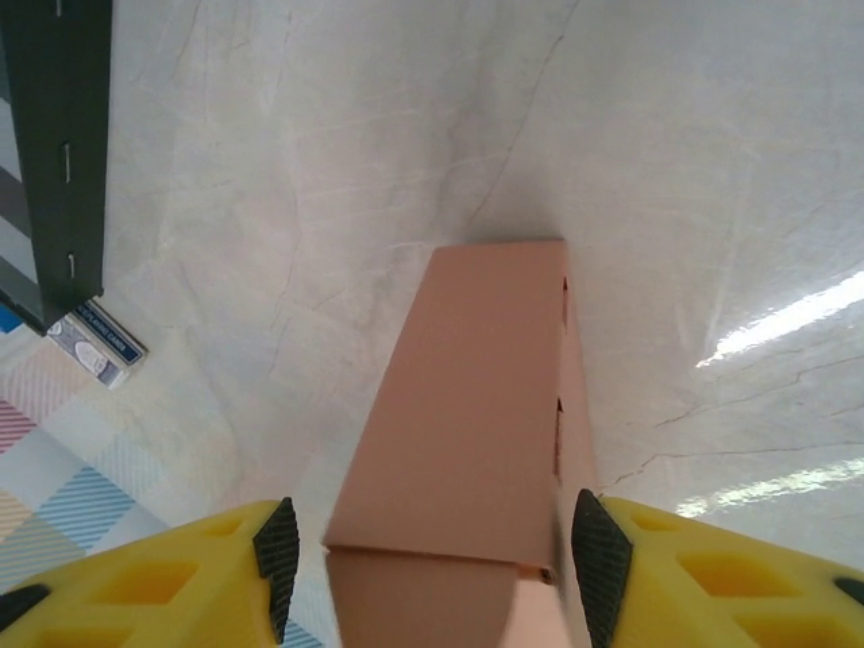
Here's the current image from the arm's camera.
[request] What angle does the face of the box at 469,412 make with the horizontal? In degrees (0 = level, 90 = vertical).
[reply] 87 degrees
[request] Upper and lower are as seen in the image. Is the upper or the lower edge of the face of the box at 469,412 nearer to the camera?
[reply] lower
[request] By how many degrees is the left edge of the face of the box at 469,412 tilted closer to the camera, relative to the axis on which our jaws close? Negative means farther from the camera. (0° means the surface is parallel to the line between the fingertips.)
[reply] -10
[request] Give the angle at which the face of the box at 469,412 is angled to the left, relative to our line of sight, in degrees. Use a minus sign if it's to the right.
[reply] 12
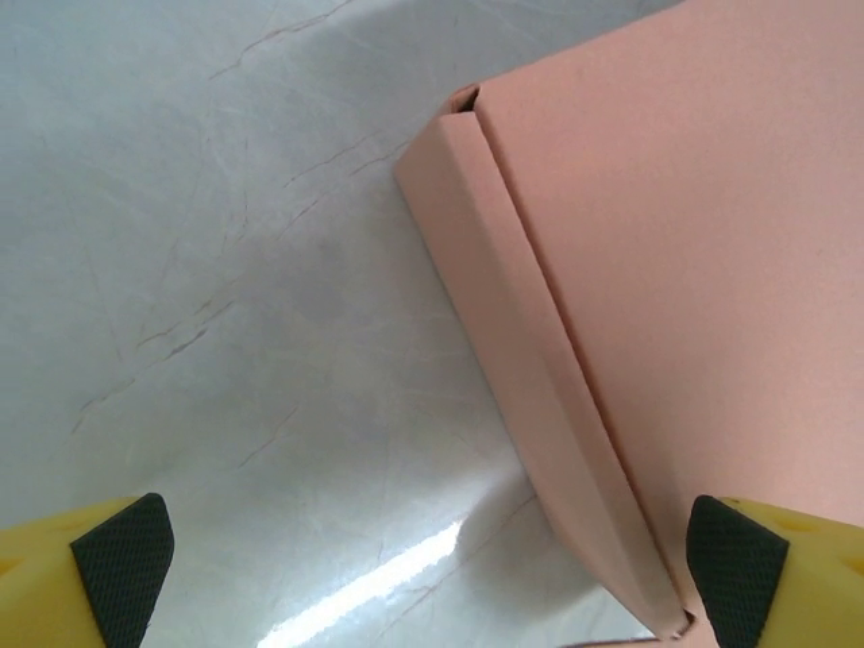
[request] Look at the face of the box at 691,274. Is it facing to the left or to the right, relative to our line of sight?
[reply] right
